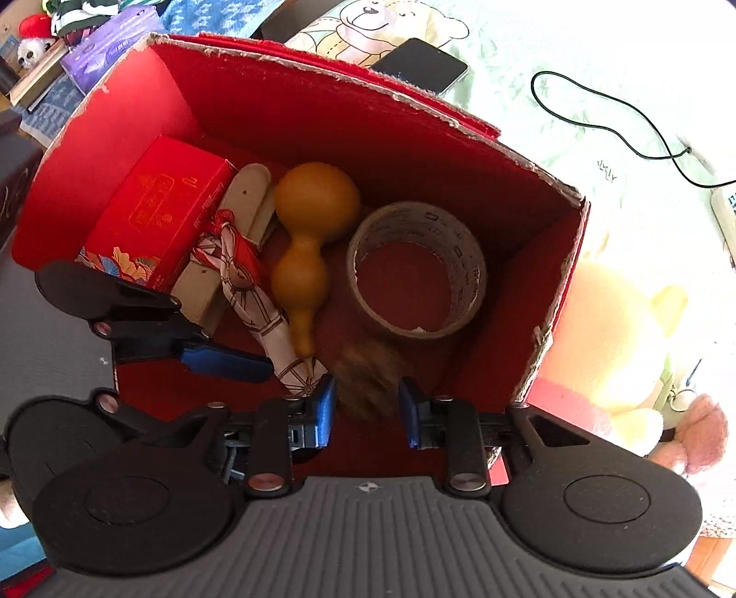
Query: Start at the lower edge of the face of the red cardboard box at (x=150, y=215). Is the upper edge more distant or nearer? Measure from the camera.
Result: More distant
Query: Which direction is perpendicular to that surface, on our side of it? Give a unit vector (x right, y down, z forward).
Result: [0.06, -0.18, -0.98]
